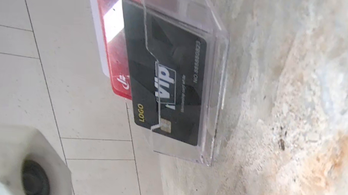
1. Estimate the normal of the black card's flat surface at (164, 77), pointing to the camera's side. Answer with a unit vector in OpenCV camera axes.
x=-0.32, y=0.47, z=-0.82
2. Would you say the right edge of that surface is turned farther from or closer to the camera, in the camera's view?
Closer
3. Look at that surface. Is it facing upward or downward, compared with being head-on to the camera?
Down
